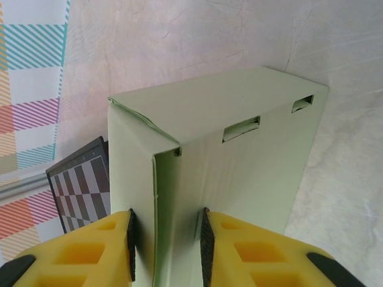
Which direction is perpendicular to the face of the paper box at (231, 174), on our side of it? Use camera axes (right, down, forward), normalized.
(0.70, 0.38, -0.60)

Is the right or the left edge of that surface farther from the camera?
the right edge

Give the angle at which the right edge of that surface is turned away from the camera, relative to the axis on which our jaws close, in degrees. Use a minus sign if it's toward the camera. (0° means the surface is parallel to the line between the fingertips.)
40

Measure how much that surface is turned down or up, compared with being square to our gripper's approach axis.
down by 1 deg

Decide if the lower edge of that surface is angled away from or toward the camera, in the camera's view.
away from the camera

